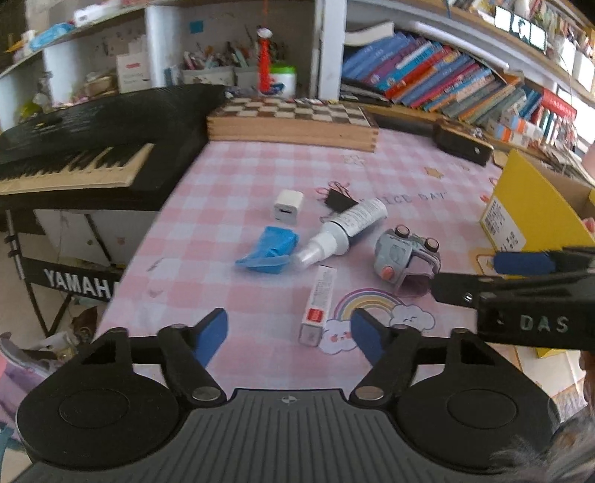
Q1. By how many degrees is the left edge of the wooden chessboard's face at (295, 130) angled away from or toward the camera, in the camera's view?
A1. 2 deg away from the camera

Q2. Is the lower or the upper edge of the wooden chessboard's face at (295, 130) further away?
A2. the lower edge

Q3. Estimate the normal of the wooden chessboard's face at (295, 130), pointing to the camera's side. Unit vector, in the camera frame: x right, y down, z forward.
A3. x=-0.04, y=0.58, z=-0.81

